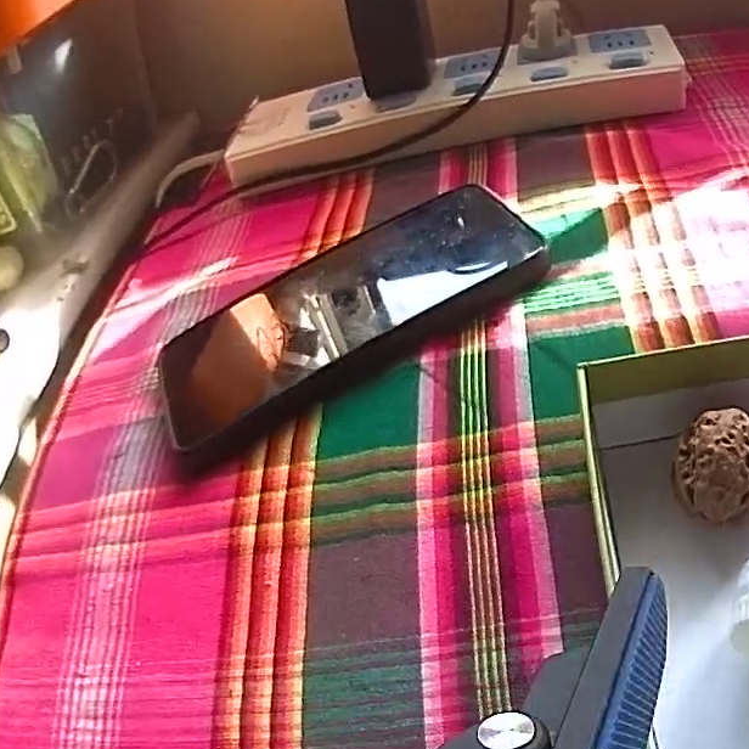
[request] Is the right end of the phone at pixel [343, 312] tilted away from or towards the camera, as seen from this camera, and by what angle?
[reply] Away from the camera by 5°
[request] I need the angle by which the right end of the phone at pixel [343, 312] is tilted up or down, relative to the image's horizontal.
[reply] Up by 29°
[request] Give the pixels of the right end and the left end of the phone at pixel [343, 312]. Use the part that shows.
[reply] [535, 215] and [162, 421]
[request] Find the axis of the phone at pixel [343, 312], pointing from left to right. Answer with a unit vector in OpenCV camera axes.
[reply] [0.88, -0.48, 0.08]
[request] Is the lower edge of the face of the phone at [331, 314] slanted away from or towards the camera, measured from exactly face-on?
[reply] Towards the camera
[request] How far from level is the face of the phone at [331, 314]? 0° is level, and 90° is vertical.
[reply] 0°
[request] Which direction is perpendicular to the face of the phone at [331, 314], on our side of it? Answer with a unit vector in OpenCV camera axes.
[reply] [-0.33, -0.70, -0.64]
